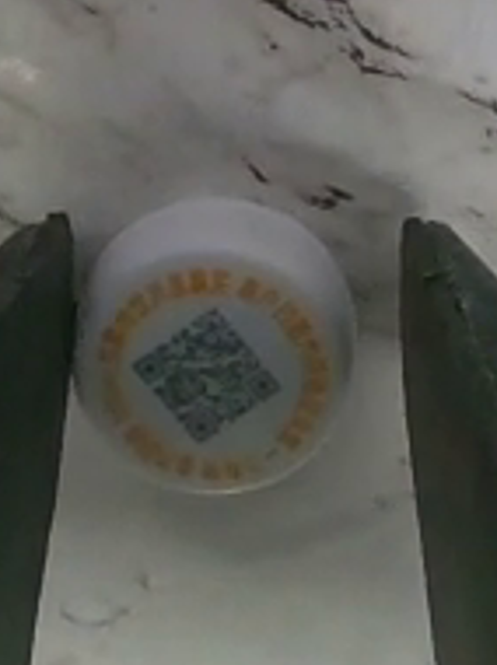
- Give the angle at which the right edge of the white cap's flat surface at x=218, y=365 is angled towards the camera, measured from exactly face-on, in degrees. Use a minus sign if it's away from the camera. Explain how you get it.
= Normal (right, down, forward): x=-0.01, y=0.38, z=-0.93
Result: 2
